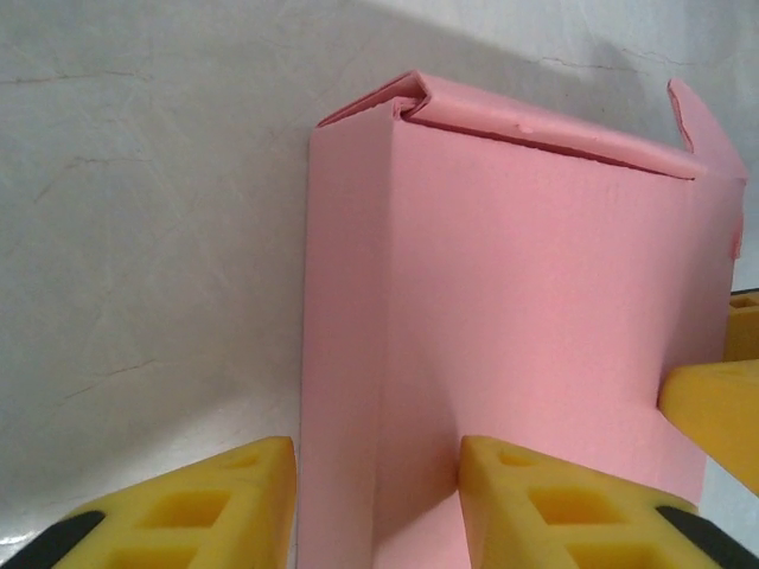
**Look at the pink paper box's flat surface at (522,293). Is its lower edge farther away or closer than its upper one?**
Farther away

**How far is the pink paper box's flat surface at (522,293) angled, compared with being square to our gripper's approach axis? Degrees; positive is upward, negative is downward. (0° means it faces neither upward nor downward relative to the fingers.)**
18

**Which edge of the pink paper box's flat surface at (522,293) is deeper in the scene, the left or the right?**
The right edge

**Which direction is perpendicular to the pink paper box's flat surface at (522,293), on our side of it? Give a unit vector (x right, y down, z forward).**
(0.54, 0.11, -0.83)

